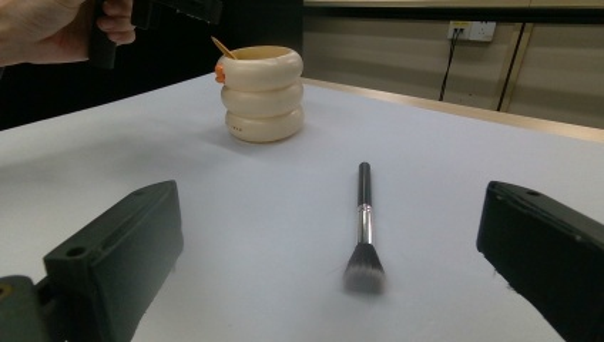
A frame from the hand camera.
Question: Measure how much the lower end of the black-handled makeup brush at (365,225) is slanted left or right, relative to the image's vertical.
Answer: 0°

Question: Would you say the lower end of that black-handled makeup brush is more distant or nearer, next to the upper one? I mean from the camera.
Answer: nearer

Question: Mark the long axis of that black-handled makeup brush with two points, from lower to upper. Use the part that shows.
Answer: (365,291) and (365,163)

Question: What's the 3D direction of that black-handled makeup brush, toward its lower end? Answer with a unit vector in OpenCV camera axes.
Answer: x=-0.17, y=0.49, z=-0.85

